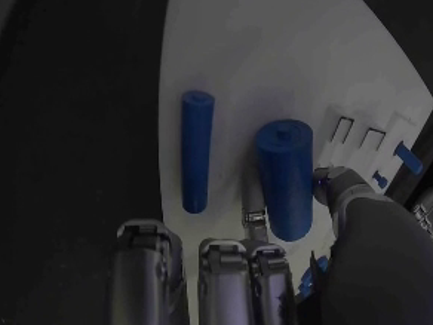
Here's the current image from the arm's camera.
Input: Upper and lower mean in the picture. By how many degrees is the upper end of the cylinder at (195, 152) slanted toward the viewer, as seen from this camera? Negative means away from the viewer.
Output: 33
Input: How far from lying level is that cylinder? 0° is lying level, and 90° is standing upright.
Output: 1 deg
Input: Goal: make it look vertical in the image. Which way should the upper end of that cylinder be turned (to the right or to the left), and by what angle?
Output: turn it left by 2 deg
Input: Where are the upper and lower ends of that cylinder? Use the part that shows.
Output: (199, 92) and (194, 213)
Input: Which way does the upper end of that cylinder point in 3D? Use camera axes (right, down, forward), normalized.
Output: x=0.09, y=-0.83, z=-0.55
